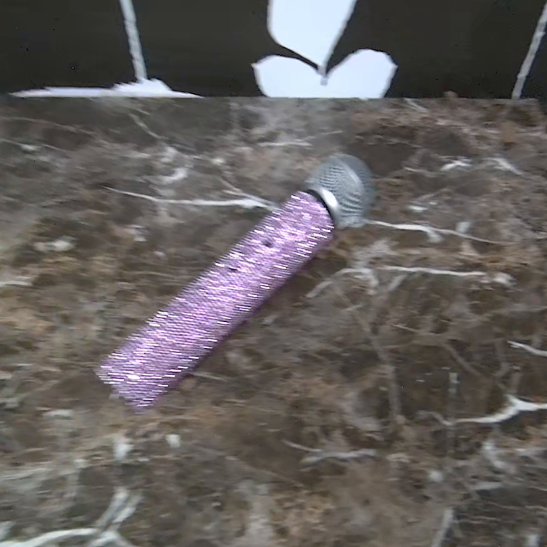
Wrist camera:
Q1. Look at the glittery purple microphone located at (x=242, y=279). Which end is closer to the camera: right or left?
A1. Left

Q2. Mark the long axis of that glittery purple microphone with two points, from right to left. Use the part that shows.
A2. (x=365, y=165) and (x=118, y=396)

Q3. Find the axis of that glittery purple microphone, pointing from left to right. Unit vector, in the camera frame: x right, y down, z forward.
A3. x=0.69, y=-0.61, z=0.39

